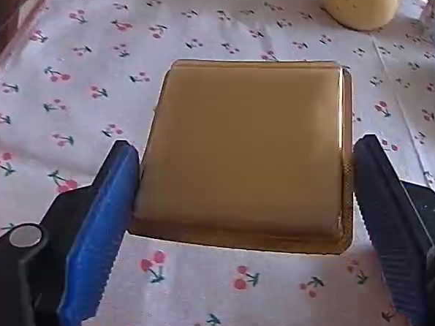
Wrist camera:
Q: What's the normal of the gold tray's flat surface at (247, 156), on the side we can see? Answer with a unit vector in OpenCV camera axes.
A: (-0.19, -0.51, -0.84)
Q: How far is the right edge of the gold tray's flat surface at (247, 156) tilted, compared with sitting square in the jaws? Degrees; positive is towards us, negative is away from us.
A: 9
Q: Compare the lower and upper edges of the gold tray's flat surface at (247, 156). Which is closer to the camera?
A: lower
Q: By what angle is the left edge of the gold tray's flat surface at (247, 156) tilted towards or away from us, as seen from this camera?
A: 9° away
